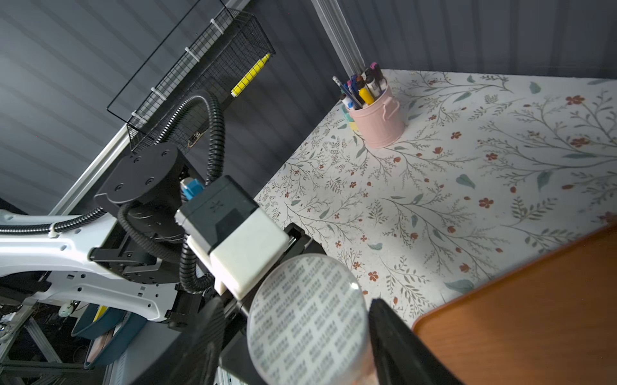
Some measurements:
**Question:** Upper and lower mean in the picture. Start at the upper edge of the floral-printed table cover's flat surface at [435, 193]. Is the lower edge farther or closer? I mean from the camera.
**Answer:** closer

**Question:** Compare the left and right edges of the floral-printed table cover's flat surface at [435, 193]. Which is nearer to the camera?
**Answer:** right

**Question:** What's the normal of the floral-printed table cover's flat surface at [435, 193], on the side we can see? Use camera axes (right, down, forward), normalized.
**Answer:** x=-0.57, y=-0.51, z=-0.64

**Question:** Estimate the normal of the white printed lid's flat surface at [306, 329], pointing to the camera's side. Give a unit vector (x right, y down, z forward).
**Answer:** x=-0.07, y=-0.57, z=-0.82

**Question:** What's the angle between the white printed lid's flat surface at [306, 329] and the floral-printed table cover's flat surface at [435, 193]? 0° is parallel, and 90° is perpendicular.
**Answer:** 31°

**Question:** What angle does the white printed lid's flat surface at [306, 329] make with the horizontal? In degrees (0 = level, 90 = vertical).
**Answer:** 31°

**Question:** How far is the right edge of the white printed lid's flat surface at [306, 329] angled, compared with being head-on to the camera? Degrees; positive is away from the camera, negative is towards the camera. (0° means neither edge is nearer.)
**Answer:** -4

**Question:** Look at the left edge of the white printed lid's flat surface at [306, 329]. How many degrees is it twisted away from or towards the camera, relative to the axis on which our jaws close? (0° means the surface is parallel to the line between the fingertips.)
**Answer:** 6° away

